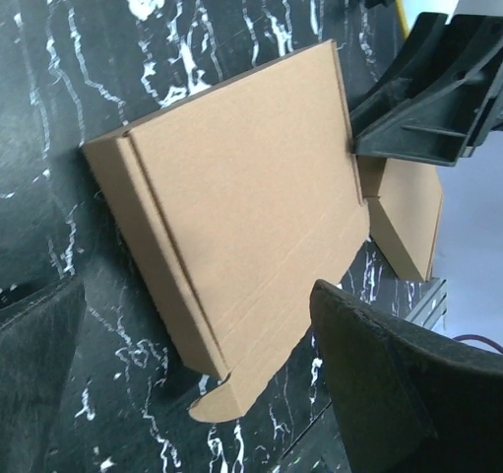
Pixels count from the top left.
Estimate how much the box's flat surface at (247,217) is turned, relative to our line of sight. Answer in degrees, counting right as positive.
53
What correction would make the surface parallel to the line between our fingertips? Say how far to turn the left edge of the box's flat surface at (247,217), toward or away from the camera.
Turn it 46 degrees away from the camera
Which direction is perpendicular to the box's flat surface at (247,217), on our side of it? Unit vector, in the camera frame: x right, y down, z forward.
x=0.80, y=0.04, z=-0.60
